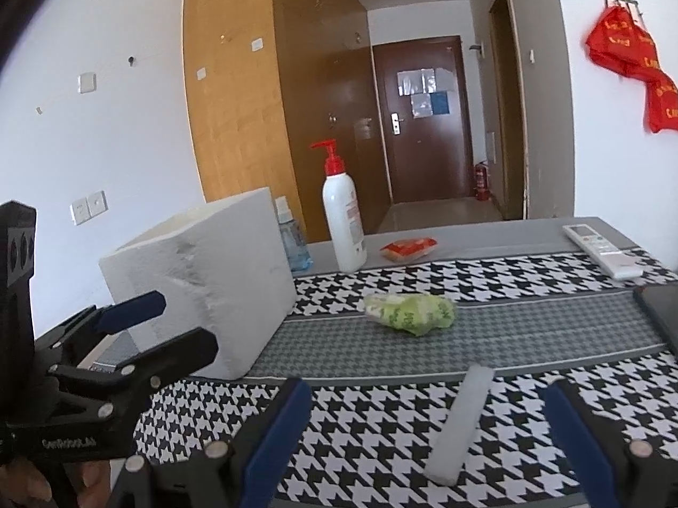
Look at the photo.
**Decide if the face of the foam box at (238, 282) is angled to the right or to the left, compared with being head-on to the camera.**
right

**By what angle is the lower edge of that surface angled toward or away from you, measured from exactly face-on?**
toward by 7 degrees

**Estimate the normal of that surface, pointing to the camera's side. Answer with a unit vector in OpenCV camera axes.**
x=0.93, y=-0.09, z=-0.36

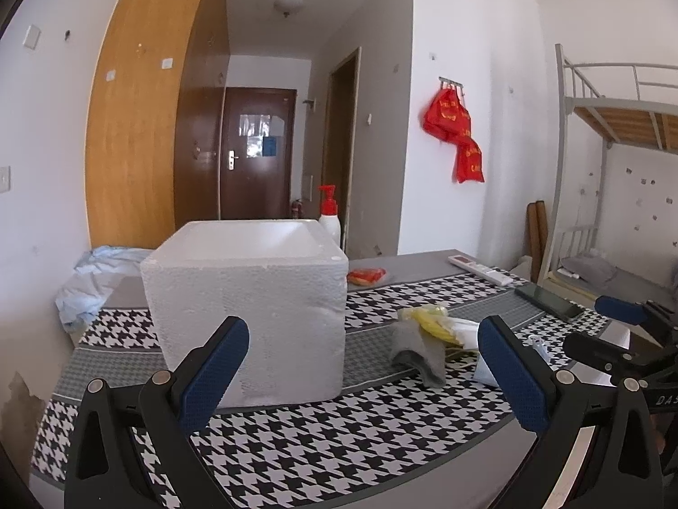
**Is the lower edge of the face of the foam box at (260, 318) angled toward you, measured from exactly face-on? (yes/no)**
no

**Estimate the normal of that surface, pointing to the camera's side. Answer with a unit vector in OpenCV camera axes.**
x=0.31, y=0.31, z=-0.90

